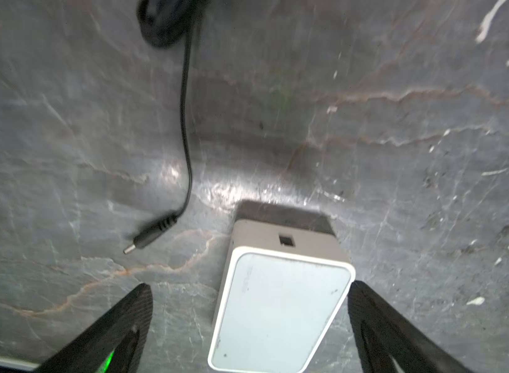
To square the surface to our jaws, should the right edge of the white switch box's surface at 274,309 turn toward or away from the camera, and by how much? turn it 2 degrees toward the camera
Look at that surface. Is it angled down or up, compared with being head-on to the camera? down
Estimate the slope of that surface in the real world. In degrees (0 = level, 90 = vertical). 1 degree
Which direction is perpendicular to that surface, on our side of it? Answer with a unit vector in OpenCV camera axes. (0.07, 0.43, -0.90)
